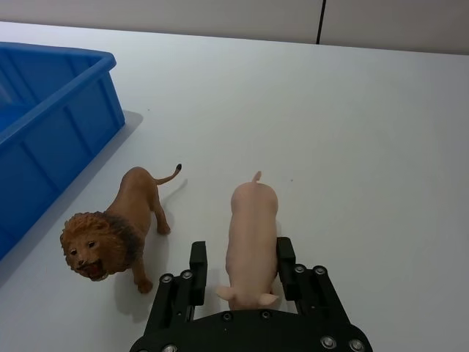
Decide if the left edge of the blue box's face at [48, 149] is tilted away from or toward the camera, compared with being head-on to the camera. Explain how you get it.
Normal (right, down, forward): [0.96, 0.23, -0.16]
Result: toward
